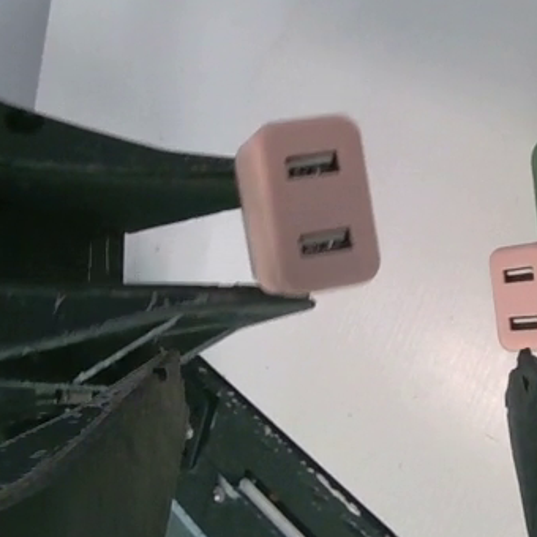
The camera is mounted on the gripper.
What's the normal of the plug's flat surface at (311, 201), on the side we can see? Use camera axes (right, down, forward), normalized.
x=0.11, y=0.04, z=-0.99
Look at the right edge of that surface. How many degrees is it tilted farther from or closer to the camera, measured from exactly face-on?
farther by 10 deg
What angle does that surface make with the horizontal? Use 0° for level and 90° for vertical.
54 deg
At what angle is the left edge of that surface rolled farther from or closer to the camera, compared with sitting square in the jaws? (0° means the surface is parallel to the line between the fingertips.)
closer by 13 deg
